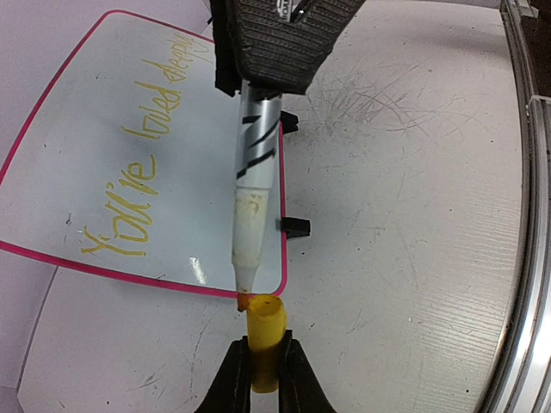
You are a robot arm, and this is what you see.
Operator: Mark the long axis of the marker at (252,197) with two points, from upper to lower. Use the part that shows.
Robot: (264,83) and (241,311)
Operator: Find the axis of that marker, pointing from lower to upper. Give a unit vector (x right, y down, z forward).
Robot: x=0.12, y=-0.95, z=-0.28
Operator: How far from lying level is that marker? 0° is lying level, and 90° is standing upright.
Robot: 37 deg
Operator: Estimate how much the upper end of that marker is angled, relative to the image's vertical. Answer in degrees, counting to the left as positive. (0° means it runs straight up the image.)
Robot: -6
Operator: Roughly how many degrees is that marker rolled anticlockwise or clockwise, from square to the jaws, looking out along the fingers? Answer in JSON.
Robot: {"direction": "clockwise", "degrees": 7}
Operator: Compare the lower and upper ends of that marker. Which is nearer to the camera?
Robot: the upper end
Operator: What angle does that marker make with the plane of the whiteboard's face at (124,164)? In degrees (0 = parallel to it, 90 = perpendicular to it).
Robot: 41 deg
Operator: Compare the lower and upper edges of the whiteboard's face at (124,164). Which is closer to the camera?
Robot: the lower edge
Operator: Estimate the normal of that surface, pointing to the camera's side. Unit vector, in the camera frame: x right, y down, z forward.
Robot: x=0.52, y=-0.40, z=-0.75
